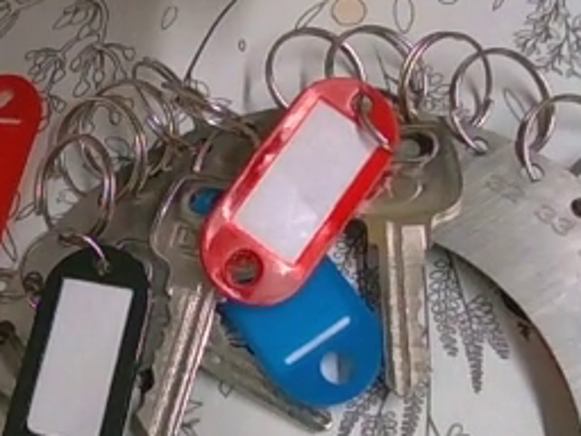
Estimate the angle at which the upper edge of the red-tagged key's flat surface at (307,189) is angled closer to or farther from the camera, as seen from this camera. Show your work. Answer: Normal (right, down, forward): x=0.08, y=-0.20, z=-0.98
Result: 13 degrees farther
